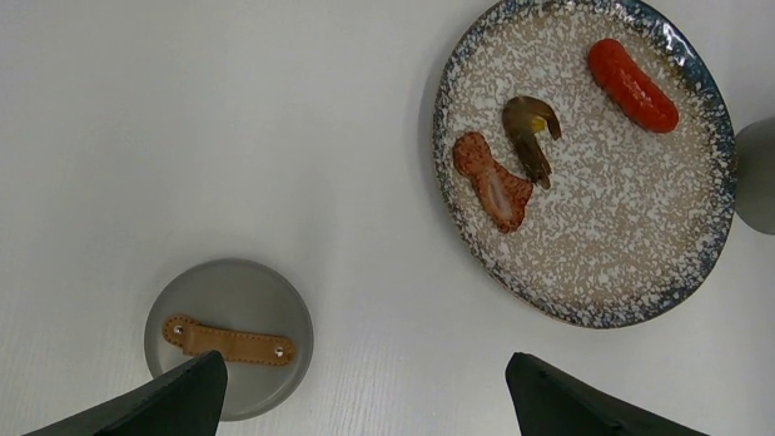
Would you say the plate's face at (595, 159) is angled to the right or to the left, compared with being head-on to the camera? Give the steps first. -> Normal (right, down, forward): (0.24, -0.21, -0.95)
Result: right
